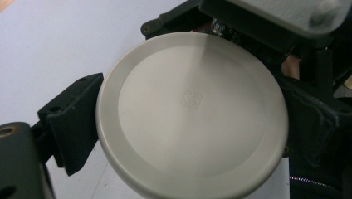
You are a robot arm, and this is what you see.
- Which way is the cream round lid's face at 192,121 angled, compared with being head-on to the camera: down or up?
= Up
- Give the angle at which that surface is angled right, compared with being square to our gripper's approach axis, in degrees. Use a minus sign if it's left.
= 1
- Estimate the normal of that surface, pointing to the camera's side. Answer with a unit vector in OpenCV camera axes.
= x=0.02, y=-0.41, z=-0.91
